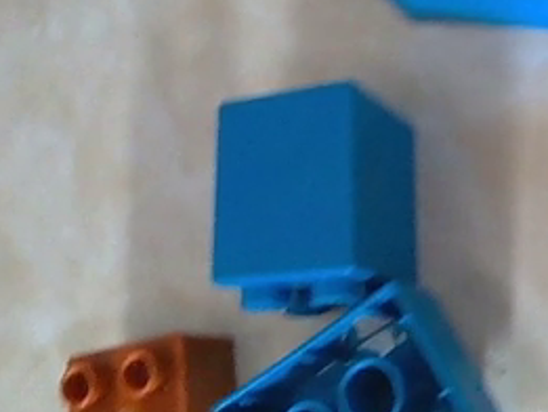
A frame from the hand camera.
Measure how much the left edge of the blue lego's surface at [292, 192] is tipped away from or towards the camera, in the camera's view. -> 32° away
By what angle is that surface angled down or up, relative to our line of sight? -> 16° up
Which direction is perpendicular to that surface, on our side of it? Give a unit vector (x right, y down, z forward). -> (-0.53, -0.22, -0.82)
